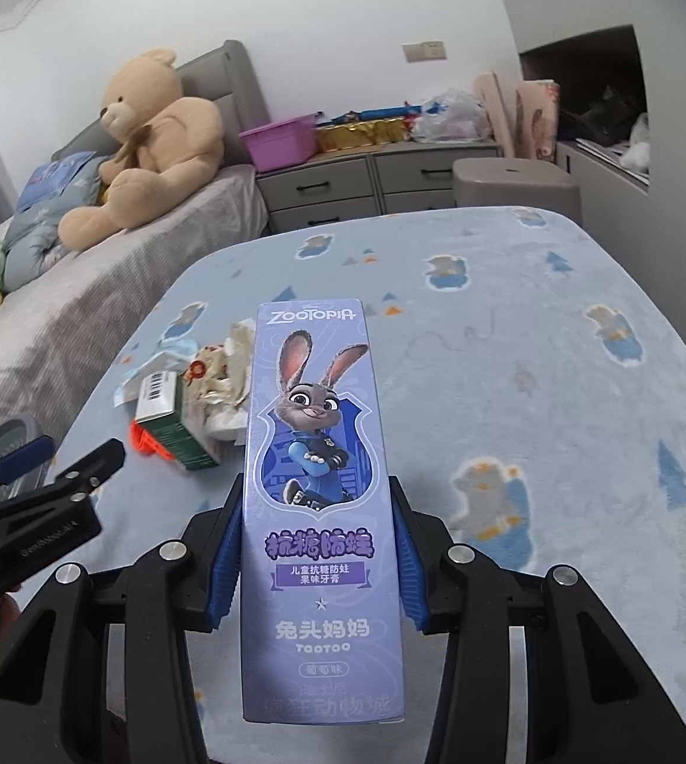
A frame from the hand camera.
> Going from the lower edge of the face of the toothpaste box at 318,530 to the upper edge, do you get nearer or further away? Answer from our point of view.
Further away
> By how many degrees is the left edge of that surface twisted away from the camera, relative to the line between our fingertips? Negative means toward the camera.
1
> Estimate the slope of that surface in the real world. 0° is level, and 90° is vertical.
18°
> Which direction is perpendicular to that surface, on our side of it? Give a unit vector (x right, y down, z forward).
x=0.04, y=-0.58, z=-0.81
